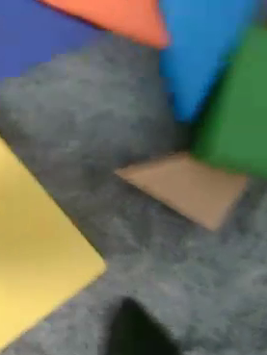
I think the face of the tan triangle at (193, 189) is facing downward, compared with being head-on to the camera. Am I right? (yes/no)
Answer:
Yes
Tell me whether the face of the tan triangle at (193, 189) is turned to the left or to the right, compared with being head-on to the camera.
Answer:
Right
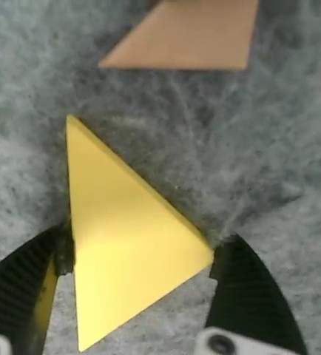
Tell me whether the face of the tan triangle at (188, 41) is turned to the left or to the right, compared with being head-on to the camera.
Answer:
Right
